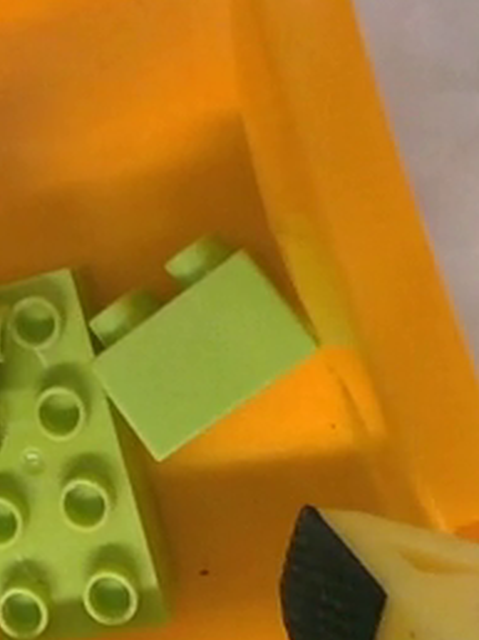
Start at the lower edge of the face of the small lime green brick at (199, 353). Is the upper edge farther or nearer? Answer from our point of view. nearer
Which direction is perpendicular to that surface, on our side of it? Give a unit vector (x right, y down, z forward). [-0.01, 0.12, -0.99]
